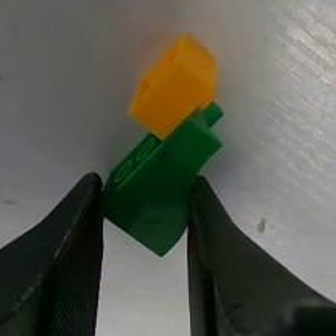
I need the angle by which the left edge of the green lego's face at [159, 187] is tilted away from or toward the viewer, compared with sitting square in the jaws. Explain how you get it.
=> Normal (right, down, forward): (-0.02, 0.53, -0.85)
Line between the fingertips: (1.00, 0.01, -0.01)
Result: 0°
